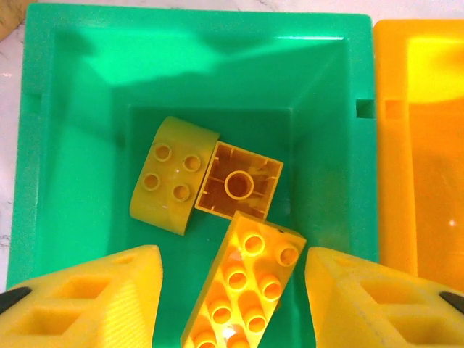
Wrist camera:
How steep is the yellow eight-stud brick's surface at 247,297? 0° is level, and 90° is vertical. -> 5°
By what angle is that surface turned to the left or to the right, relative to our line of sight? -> 6° right
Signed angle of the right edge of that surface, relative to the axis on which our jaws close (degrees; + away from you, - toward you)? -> 3
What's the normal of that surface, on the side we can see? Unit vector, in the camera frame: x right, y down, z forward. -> (0.04, 0.01, -1.00)
